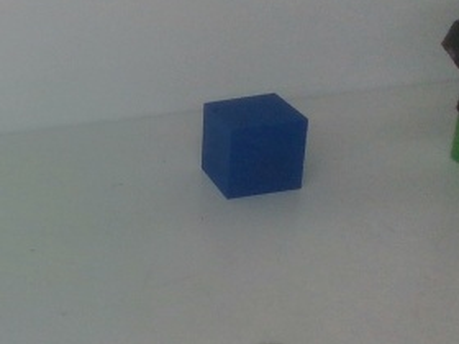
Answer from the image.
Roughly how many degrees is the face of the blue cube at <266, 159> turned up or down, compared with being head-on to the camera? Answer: Down by 30°
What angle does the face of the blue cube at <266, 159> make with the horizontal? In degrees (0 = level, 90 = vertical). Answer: 87°
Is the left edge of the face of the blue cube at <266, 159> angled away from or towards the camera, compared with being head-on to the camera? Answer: Towards
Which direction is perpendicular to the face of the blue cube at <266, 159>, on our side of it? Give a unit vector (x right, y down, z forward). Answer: (0.30, 0.48, -0.83)
